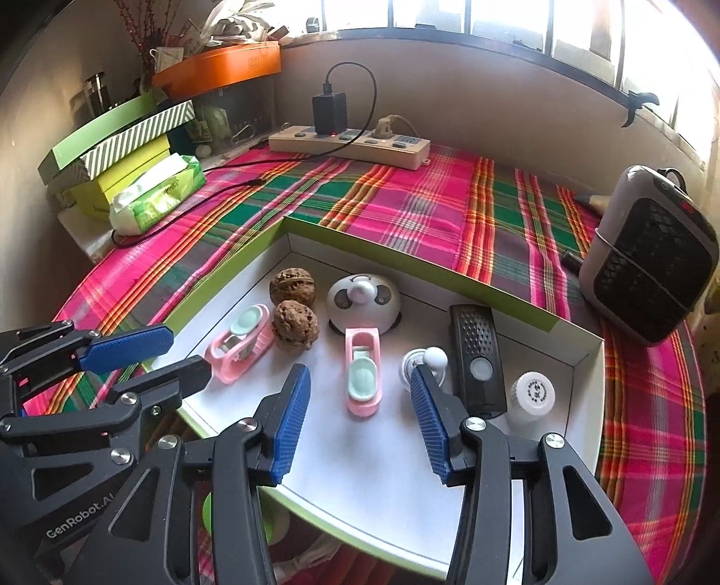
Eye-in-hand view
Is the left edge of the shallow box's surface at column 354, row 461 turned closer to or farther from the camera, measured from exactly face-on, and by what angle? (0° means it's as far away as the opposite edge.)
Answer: farther by 2 degrees
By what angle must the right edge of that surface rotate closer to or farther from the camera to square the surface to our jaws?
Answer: turn it farther from the camera by 2 degrees
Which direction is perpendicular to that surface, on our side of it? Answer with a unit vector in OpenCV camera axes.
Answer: x=-0.02, y=-0.65, z=-0.76
